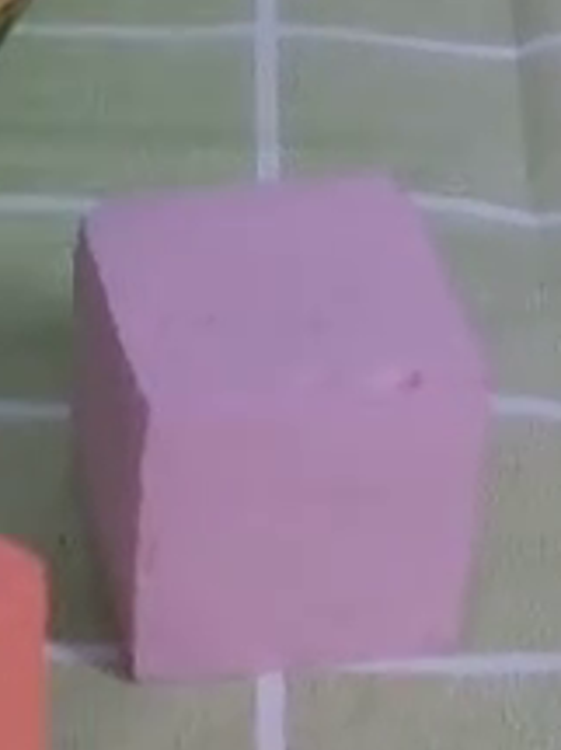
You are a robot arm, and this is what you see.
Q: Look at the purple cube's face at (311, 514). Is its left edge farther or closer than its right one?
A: Closer.
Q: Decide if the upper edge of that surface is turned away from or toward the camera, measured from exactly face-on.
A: Toward.
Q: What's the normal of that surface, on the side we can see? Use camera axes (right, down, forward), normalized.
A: x=0.22, y=0.59, z=-0.77
